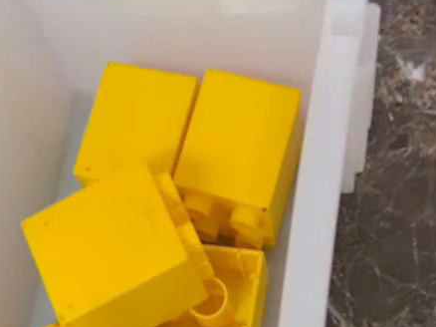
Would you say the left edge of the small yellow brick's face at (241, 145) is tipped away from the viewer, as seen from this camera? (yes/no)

Yes

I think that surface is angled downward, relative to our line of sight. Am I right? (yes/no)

No

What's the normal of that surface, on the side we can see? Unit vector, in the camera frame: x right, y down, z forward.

(-0.15, -0.47, -0.87)

